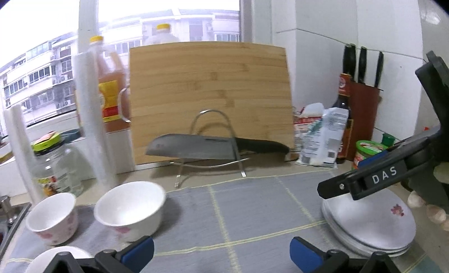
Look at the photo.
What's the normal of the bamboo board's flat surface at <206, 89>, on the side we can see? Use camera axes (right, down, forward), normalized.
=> [0.24, -0.03, -0.97]
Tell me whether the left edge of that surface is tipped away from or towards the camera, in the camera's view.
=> towards
